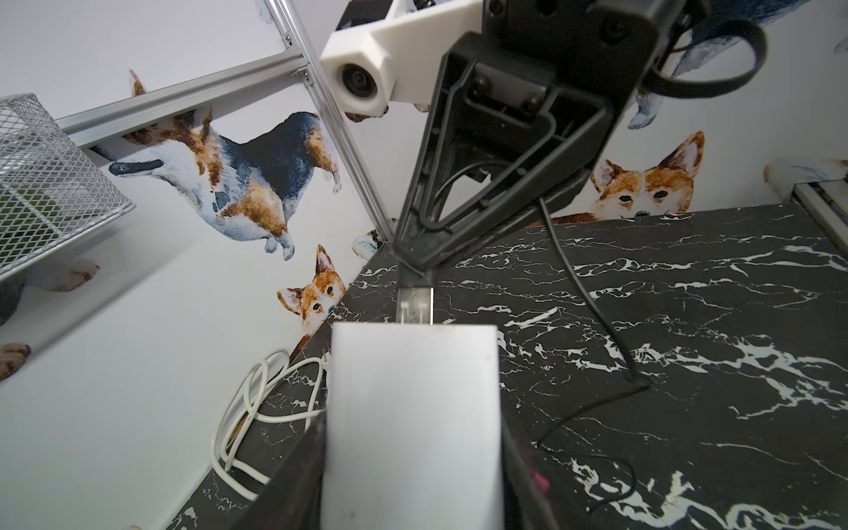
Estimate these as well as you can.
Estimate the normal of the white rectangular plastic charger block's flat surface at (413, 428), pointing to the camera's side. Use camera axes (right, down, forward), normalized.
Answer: x=0.04, y=-0.16, z=-0.99
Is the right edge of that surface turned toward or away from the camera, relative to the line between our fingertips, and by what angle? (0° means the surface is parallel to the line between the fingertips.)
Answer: away from the camera by 1 degree
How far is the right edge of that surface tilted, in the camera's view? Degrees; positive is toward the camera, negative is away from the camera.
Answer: 0
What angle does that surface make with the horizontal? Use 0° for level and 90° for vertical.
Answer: 51 degrees
